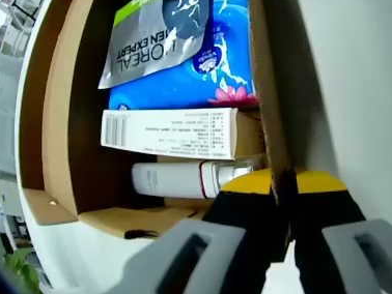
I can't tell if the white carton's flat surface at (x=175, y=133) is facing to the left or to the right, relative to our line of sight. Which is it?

Left.

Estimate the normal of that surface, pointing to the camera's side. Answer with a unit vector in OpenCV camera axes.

x=-0.51, y=-0.01, z=-0.86

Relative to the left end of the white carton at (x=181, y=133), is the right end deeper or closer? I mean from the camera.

Closer.

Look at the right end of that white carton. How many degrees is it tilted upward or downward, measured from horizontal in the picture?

0°.

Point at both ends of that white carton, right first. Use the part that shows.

(x=263, y=131) and (x=100, y=130)

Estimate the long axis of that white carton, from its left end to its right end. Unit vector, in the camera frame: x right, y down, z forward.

x=0.87, y=-0.01, z=-0.49

